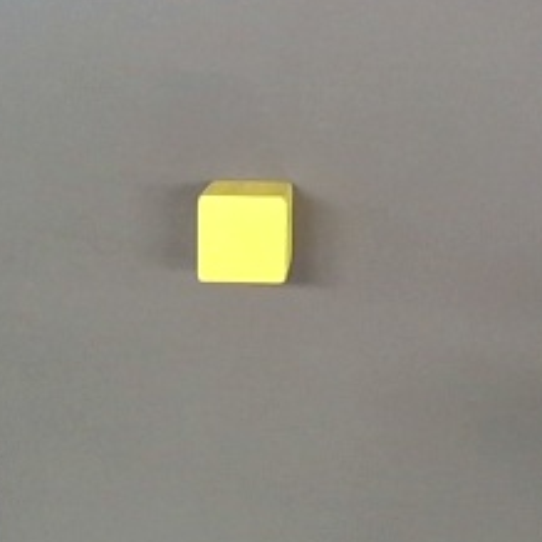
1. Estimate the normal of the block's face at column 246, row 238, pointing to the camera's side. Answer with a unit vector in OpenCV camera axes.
[-0.10, 0.23, -0.97]
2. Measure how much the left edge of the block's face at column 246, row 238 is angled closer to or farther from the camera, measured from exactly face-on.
farther from the camera by 8 deg
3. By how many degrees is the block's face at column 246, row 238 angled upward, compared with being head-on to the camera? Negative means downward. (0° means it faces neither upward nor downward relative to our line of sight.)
-12
